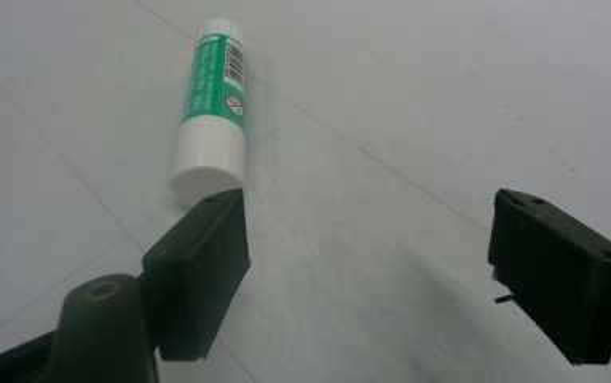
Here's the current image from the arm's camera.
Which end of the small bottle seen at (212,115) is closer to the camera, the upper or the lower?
The lower end
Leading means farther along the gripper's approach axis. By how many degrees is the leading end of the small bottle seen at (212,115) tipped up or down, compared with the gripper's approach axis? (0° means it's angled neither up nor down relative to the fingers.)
39° up
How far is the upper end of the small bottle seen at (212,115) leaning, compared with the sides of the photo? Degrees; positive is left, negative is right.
-6
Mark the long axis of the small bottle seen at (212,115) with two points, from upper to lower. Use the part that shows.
(223,19) and (203,205)
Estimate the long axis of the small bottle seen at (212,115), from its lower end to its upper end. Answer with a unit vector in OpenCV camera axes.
(-0.07, -0.83, 0.55)
